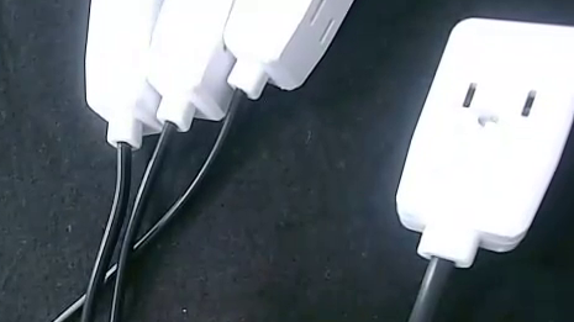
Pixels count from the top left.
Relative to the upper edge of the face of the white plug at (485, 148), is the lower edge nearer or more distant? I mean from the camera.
Nearer
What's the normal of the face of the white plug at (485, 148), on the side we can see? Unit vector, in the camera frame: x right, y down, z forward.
[-0.17, -0.25, -0.95]
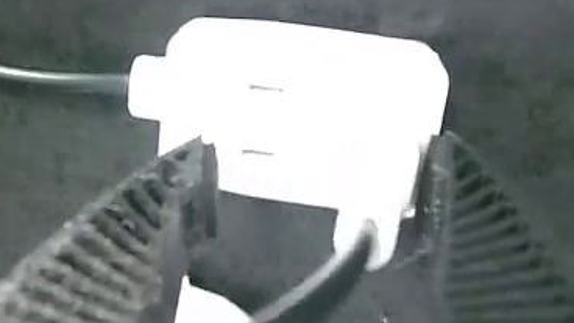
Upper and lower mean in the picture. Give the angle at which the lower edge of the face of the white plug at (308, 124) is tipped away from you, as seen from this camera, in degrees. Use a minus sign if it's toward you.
1
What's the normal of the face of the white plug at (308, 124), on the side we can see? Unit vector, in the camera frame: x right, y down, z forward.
[-0.14, 0.07, -0.99]
